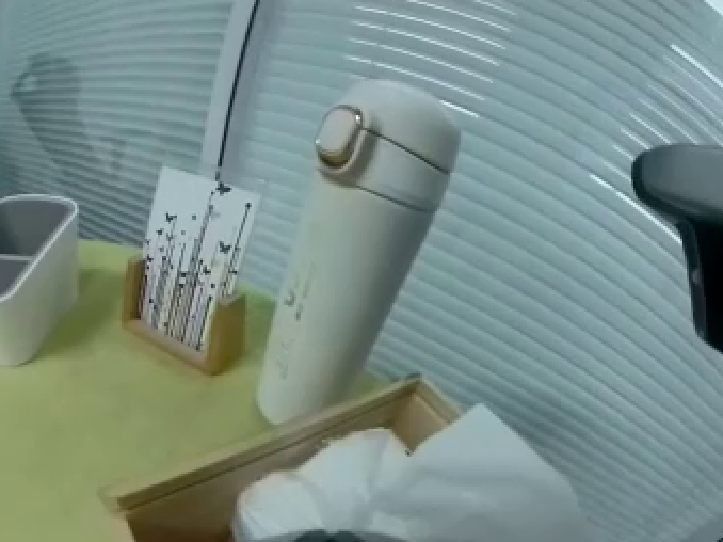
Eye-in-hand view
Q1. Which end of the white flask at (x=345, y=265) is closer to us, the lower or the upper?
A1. The upper end

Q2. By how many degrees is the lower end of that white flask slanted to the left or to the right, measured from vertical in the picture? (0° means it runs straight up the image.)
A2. 21 degrees to the left

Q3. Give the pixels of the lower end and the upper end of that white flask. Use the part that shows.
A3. (x=286, y=426) and (x=415, y=88)

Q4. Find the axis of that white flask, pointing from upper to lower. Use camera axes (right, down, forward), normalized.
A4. [-0.36, 0.88, 0.30]

